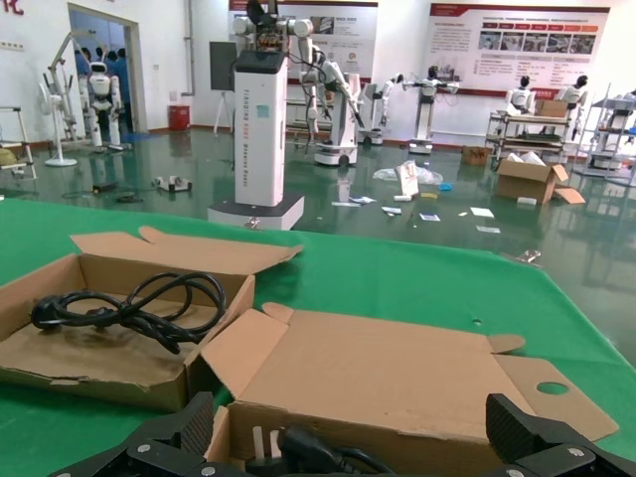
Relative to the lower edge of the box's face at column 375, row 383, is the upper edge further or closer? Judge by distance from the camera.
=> further
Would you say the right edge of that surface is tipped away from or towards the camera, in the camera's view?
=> away
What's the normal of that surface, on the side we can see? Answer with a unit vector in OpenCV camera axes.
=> x=0.10, y=-0.98, z=-0.15
